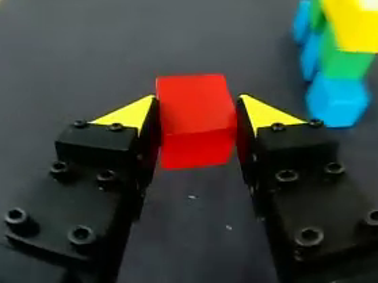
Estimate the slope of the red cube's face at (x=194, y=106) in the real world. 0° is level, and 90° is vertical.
6°.
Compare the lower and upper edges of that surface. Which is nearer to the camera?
Lower.
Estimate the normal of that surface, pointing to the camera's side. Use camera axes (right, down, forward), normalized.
[-0.03, -0.57, -0.82]
